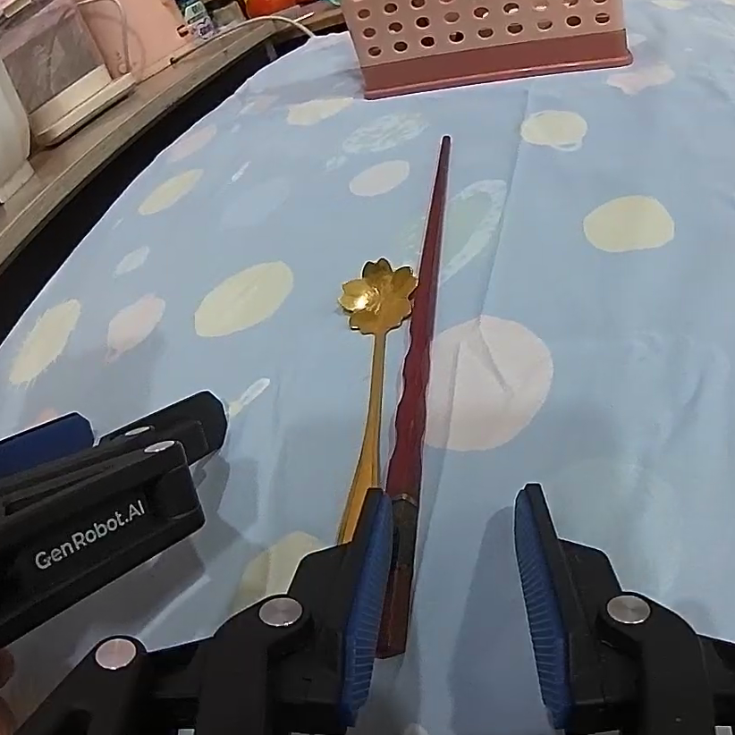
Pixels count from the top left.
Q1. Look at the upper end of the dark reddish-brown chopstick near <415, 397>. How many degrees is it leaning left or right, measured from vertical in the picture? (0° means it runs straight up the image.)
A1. right by 6 degrees

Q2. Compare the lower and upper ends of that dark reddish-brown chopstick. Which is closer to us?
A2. the lower end

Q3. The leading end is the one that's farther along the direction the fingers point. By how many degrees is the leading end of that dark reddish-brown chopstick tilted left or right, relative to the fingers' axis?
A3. right by 2 degrees

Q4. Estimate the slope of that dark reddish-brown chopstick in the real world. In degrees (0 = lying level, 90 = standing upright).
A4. 1 degree

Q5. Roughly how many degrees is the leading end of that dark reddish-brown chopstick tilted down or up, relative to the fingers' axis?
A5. up by 33 degrees

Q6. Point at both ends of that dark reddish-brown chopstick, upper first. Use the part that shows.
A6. <444, 136> and <391, 657>

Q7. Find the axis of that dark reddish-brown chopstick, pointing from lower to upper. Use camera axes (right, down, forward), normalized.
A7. x=0.14, y=-0.74, z=0.66

